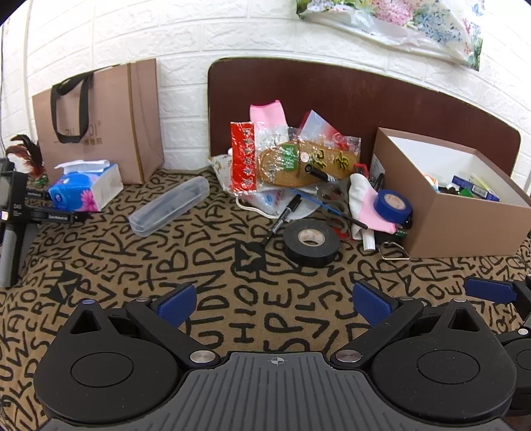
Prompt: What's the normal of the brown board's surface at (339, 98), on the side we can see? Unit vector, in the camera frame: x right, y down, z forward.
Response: x=-0.08, y=0.52, z=-0.85

